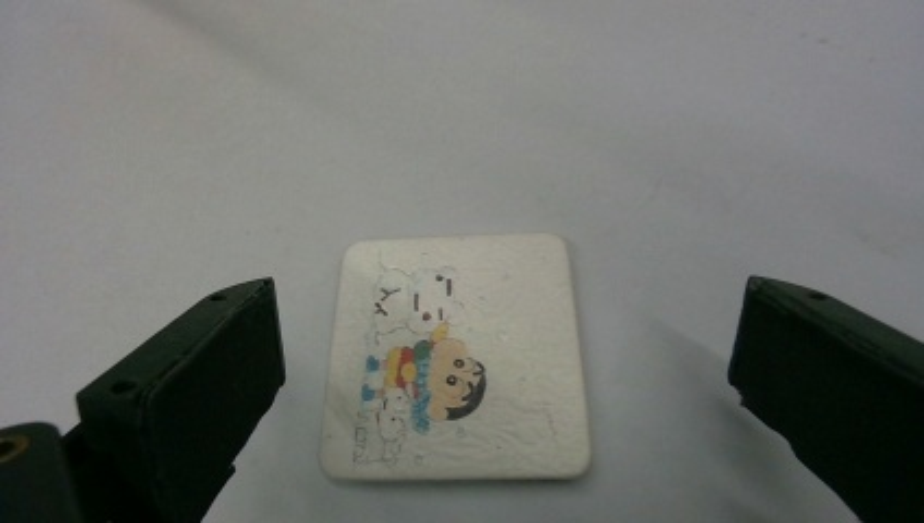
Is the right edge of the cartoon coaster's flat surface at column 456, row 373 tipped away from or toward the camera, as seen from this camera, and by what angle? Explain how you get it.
Normal (right, down, forward): [-0.09, -0.45, -0.89]
Result: 6 degrees toward the camera.

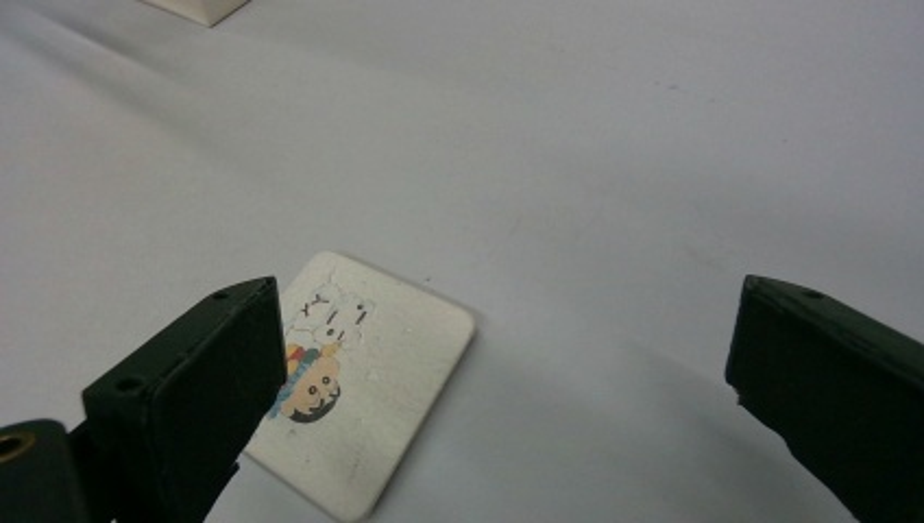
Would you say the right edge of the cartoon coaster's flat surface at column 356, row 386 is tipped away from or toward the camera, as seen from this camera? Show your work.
Normal (right, down, forward): [-0.12, -0.56, -0.82]
Result: Toward the camera.

